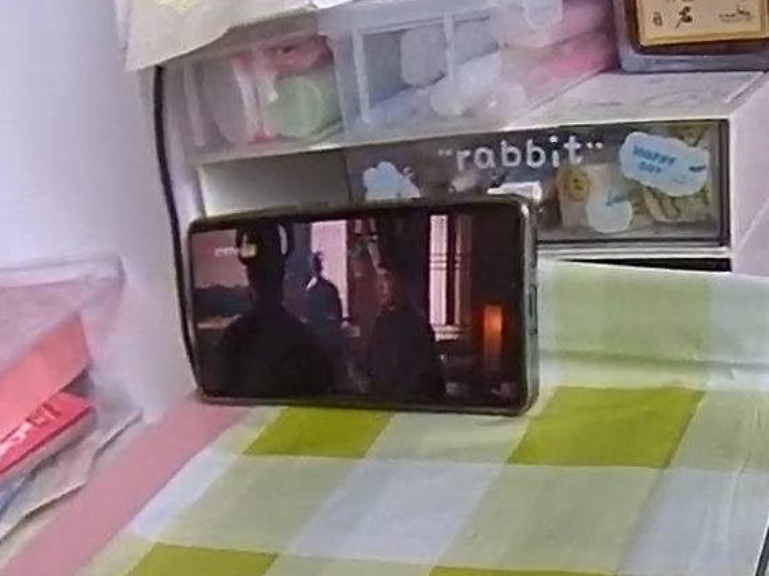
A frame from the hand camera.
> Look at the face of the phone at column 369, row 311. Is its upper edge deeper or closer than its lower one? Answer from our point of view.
closer
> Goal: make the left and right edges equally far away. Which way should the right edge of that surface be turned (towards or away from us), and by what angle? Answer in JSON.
{"turn": "away", "degrees": 34}
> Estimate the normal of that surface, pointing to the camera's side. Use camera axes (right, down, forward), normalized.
[-0.55, 0.14, -0.83]
